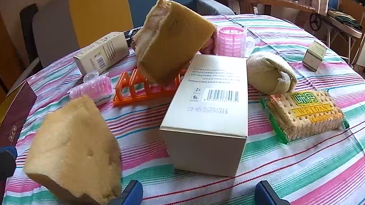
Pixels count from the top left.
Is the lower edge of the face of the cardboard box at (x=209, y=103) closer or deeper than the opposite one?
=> Closer.
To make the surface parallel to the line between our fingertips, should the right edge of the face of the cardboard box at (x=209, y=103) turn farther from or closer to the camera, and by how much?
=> Turn it farther from the camera by 4°.
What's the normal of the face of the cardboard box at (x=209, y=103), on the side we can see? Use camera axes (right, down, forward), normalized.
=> [-0.14, -0.74, -0.65]
